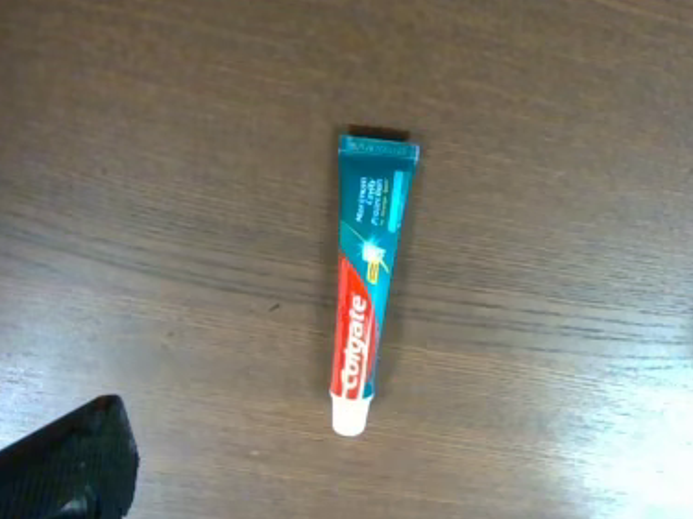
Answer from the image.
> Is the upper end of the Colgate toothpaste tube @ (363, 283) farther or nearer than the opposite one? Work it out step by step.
Ends: upper (378, 139); lower (348, 435)
Axis, lower to upper (right, down, forward): x=0.08, y=-0.94, z=-0.32
Result: nearer
